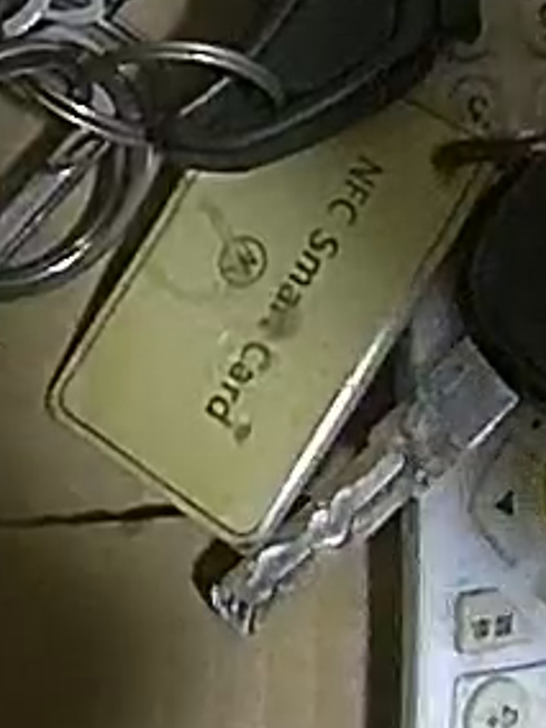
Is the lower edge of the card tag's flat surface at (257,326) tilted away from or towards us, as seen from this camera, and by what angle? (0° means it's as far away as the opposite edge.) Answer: Towards by 1 degree.
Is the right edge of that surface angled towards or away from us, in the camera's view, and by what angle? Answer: Away by 4 degrees.
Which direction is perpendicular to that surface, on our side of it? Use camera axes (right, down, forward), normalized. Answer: x=0.07, y=0.01, z=-1.00
